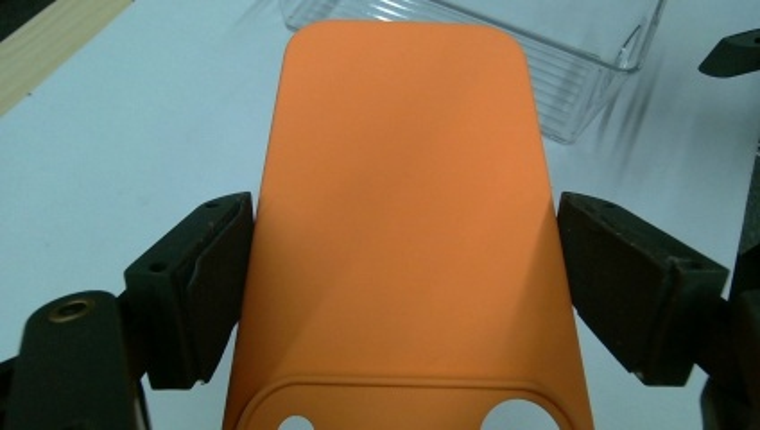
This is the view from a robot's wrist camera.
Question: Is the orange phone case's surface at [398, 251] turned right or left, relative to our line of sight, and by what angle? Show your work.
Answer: Normal (right, down, forward): [0.03, -0.40, -0.92]
Result: 4 degrees right

